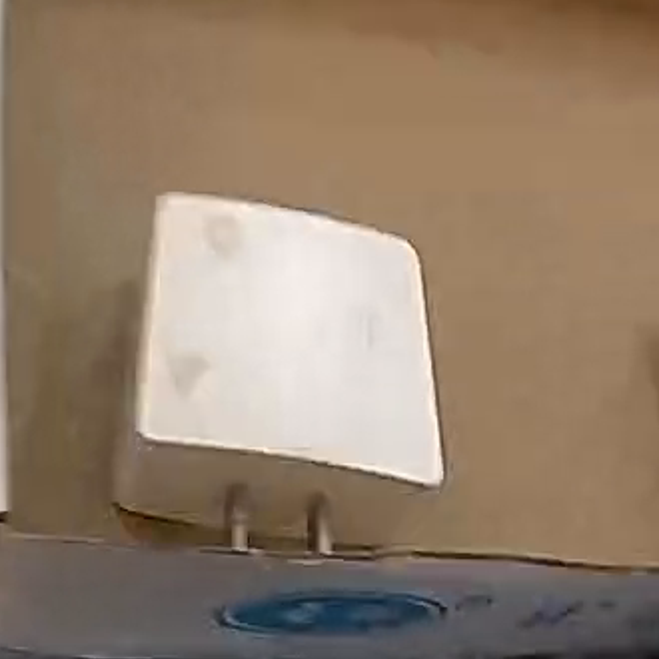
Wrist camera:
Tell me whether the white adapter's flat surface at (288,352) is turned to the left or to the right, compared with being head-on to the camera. right
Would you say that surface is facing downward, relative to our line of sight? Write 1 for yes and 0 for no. 0
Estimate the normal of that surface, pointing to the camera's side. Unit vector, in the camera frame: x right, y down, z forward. [0.31, -0.60, -0.74]
